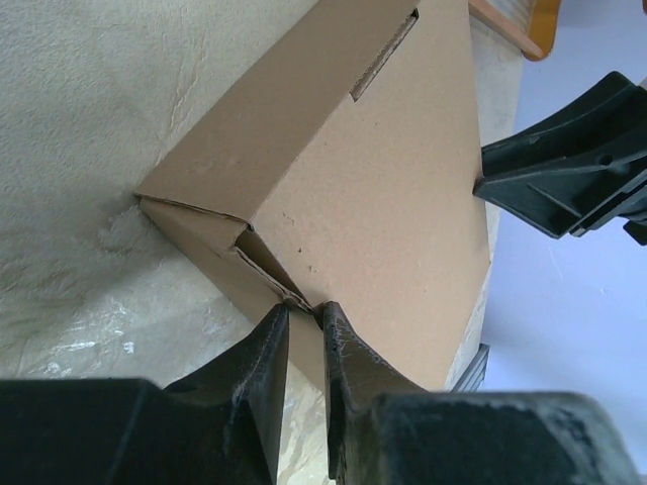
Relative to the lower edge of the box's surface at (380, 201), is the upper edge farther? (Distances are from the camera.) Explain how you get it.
Normal (right, down, forward): (0.80, 0.18, -0.57)
Result: no
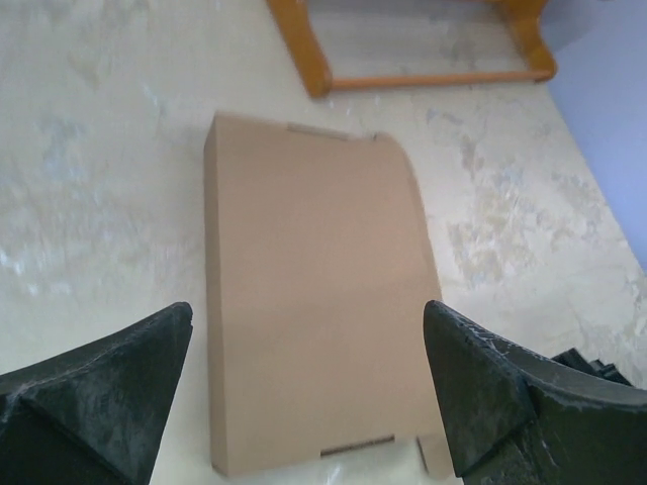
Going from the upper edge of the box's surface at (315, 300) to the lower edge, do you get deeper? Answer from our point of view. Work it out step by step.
Normal (right, down, forward): (0.41, -0.33, -0.85)
Result: no
